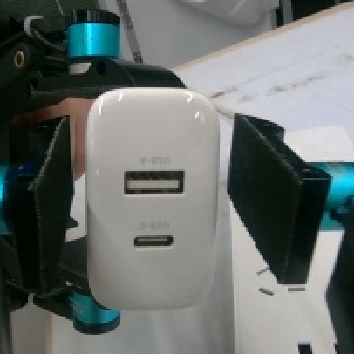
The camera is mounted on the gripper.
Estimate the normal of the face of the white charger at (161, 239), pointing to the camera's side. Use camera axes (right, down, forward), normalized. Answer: x=0.30, y=0.04, z=-0.95
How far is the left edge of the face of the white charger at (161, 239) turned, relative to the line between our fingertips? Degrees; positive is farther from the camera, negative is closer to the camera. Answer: -9
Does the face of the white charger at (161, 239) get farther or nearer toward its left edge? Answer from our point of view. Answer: nearer
